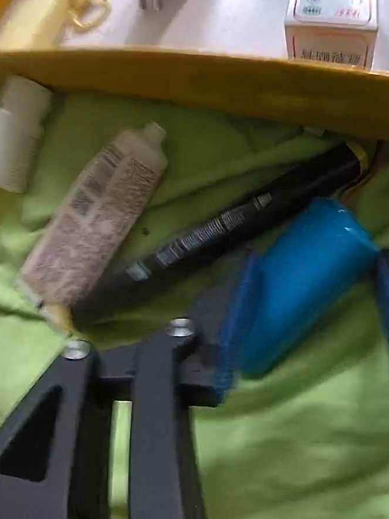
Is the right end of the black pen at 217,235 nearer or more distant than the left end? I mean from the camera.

nearer

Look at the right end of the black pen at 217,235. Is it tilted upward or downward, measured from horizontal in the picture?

up

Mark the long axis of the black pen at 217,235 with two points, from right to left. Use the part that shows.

363,148 and 73,319

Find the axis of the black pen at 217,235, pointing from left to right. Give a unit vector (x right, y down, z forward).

[0.84, -0.50, -0.21]

